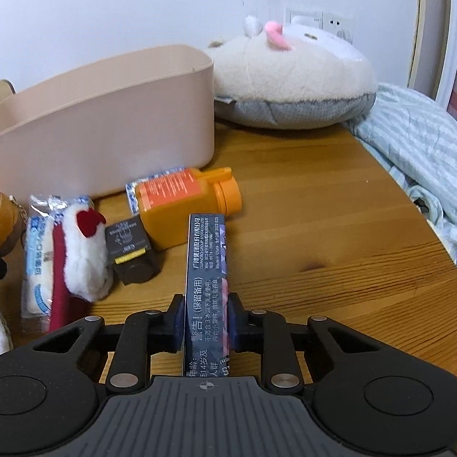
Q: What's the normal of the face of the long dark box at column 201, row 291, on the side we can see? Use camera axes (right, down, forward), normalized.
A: [0.02, -0.65, -0.76]
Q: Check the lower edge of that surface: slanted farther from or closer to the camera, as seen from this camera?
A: closer to the camera
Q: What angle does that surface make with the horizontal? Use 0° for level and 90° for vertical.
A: 3 degrees
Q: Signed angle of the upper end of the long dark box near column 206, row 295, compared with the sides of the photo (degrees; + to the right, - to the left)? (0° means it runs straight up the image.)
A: 1
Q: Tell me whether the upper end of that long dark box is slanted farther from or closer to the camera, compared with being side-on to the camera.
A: farther from the camera
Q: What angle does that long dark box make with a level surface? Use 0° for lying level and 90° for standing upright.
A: 2 degrees
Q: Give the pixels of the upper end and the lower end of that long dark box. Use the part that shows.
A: column 207, row 213 and column 205, row 376
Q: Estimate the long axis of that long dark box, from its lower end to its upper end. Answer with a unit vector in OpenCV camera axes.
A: [-0.04, -0.76, 0.65]
